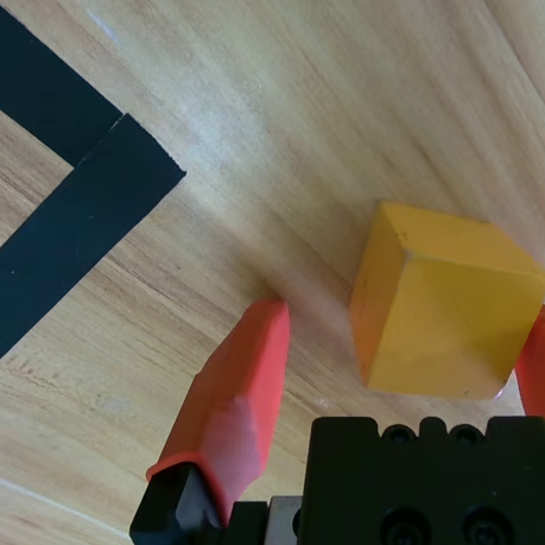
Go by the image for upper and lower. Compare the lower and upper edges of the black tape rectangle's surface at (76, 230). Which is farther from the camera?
lower
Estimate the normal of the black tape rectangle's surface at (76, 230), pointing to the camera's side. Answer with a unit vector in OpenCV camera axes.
[-0.04, 0.43, -0.90]
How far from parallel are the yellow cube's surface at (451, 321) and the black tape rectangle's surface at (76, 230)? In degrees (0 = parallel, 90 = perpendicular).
2 deg
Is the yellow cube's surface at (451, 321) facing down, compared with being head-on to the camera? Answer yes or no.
yes
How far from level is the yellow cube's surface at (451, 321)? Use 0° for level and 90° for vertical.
2 deg
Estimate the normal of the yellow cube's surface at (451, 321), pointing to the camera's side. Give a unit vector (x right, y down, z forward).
[-0.05, 0.41, -0.91]
